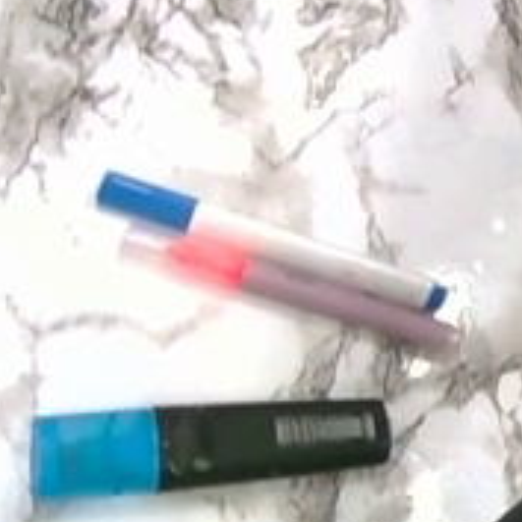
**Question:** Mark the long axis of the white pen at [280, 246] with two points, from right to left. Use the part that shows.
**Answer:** [444, 300] and [98, 187]

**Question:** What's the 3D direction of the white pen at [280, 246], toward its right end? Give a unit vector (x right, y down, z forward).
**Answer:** [0.94, 0.33, 0.01]

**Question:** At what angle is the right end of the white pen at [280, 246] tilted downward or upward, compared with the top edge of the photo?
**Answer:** down by 18 deg

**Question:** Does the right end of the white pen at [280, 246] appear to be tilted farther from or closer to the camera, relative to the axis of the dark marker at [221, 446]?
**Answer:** closer

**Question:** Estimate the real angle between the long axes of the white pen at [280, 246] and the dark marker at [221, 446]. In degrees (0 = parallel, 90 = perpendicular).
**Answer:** 23 deg

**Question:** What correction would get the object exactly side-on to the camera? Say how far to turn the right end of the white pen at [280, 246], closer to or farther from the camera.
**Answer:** turn it closer to the camera by 1 deg

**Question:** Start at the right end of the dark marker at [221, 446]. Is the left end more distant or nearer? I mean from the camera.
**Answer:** nearer

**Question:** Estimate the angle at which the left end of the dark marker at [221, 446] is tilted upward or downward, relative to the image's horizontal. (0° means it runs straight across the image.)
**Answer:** down by 5 deg

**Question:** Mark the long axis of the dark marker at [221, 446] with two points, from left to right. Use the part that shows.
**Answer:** [31, 461] and [390, 432]

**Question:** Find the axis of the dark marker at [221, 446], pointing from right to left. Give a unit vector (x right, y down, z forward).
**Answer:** [-0.97, -0.02, -0.24]

